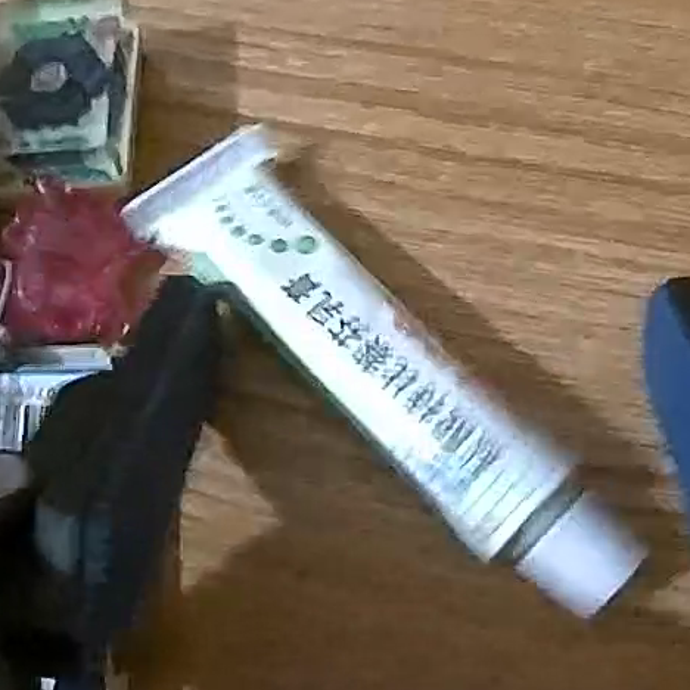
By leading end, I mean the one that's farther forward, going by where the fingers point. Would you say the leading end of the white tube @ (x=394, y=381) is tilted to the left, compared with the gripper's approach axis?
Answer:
Yes.
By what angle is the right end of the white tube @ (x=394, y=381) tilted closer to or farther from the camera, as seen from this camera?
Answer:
Closer by 18 degrees.
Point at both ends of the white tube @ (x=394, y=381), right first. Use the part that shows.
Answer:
(x=619, y=591) and (x=181, y=156)
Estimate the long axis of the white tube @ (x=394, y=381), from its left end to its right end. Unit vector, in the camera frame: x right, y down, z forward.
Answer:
x=0.65, y=0.68, z=-0.34
